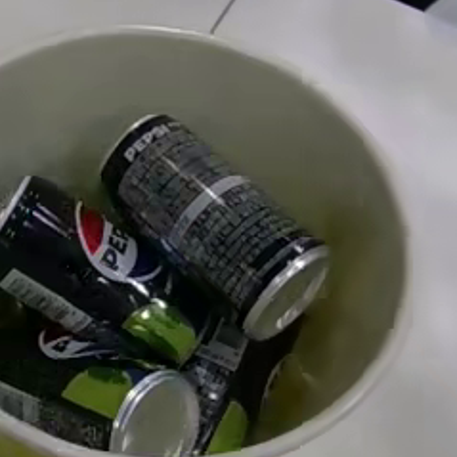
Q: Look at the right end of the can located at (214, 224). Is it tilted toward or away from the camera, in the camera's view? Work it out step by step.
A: Ends: right (308, 307); left (118, 140)
Axis, left to right (right, down, forward): [0.69, 0.60, -0.41]
Result: toward
